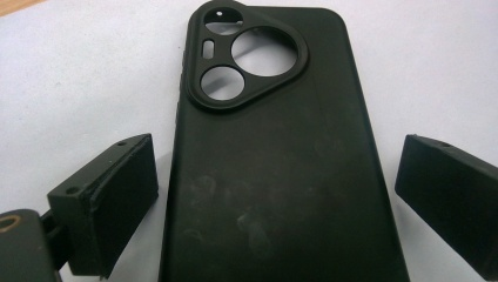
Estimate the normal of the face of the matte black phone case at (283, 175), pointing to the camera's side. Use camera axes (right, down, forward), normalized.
(0.05, -0.40, -0.91)
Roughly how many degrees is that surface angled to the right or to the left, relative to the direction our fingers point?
4 degrees right.
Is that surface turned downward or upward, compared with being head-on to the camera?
Up.
